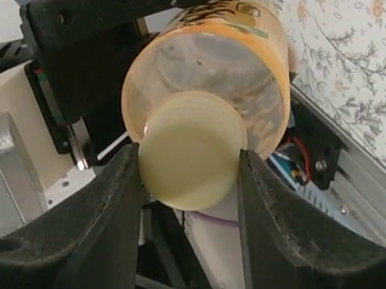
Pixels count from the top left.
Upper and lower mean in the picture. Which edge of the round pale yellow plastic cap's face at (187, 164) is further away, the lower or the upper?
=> the lower edge
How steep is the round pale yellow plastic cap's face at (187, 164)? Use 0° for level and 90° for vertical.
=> 65°
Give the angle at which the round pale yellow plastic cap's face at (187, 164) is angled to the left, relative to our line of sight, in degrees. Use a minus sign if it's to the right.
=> 5
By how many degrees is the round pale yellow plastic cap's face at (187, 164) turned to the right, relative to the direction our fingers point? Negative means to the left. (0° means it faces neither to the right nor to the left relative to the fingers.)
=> -4
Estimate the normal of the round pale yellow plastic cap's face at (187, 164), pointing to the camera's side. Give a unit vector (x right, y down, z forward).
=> x=-0.07, y=0.40, z=-0.91
